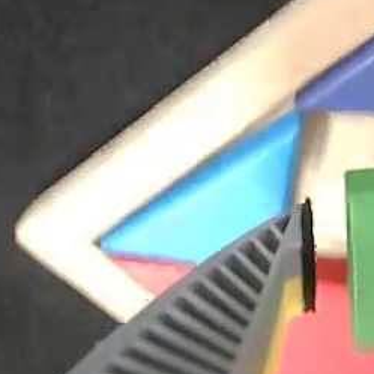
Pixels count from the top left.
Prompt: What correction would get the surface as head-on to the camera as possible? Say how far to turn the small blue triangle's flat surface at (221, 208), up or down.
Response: Turn it 40 degrees up

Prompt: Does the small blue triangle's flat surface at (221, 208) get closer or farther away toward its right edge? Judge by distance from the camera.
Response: Closer

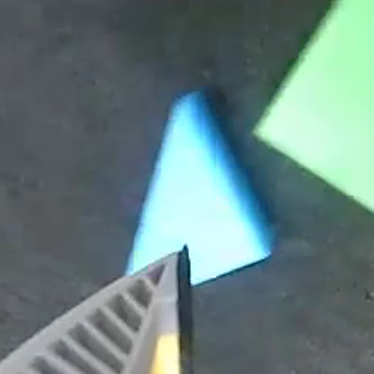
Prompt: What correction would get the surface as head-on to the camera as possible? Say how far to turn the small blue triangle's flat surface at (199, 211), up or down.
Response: Turn it 24 degrees up

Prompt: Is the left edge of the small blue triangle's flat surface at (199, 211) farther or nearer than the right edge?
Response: Farther

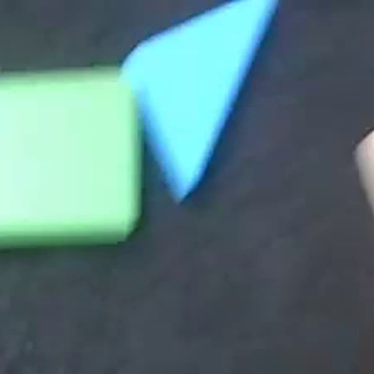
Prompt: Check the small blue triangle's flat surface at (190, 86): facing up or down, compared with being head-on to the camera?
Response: Up

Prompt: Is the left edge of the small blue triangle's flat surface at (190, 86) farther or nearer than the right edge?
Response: Nearer

